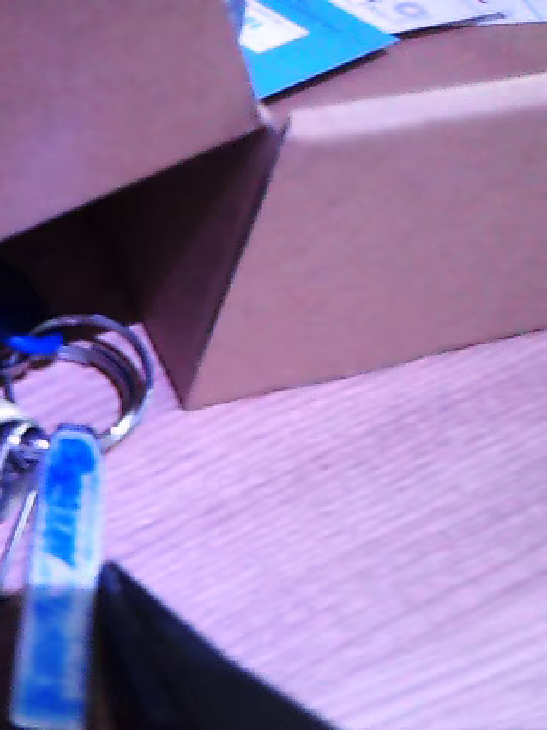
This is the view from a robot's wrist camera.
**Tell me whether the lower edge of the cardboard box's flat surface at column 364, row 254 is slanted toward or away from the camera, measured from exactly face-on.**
Away.

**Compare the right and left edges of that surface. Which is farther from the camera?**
Right.

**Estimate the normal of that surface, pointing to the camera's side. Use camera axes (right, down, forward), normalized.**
(0.42, 0.78, -0.46)

